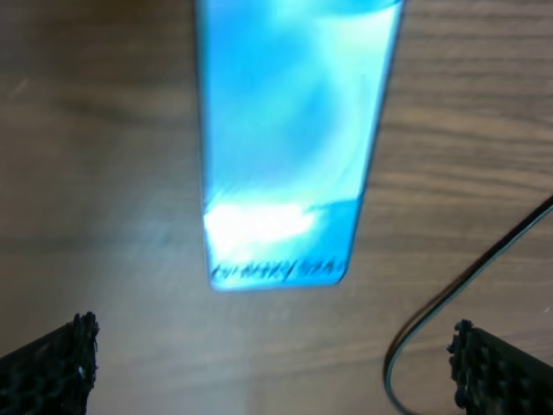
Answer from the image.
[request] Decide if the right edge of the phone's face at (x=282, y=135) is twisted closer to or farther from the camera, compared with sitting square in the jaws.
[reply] farther
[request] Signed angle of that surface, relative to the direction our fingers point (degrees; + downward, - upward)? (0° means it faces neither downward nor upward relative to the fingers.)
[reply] 8
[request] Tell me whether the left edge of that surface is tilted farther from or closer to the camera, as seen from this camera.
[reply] closer
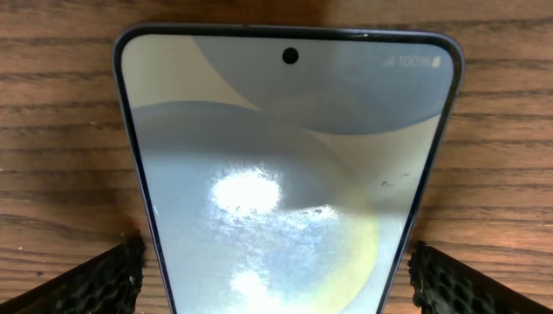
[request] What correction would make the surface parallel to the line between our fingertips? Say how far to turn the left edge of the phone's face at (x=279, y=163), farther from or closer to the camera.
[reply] turn it farther from the camera by 1°
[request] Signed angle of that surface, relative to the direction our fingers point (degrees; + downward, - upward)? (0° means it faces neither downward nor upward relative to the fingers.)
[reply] 2
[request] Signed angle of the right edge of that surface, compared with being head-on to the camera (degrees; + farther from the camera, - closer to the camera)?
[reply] 0
